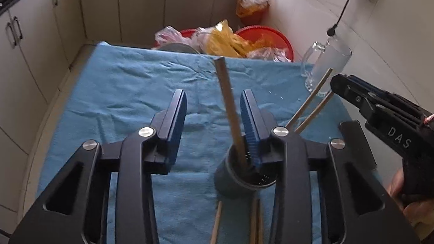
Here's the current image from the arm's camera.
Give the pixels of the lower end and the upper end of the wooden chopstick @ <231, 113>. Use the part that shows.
<245, 169> and <218, 57>

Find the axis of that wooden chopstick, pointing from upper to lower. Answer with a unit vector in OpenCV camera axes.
x=0.23, y=0.82, z=0.52

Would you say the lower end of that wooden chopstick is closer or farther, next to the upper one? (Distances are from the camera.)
Farther.

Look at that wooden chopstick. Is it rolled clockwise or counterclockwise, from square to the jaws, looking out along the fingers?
Counterclockwise.

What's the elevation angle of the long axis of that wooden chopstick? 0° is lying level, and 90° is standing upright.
55 deg.

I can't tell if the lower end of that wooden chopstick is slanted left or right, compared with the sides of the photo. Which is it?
Right.

